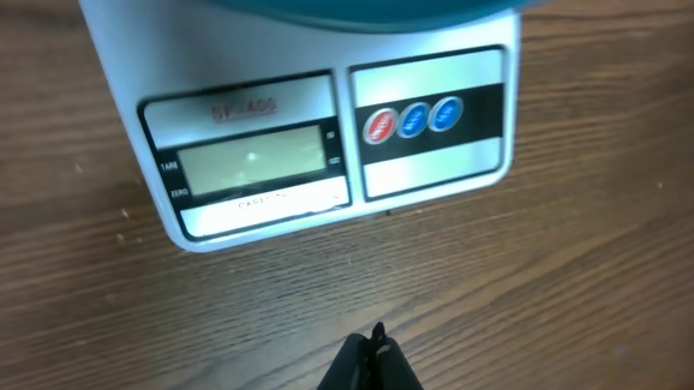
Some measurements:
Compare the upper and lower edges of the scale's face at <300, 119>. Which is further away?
the lower edge
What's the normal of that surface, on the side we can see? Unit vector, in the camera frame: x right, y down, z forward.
x=0.23, y=0.35, z=-0.91
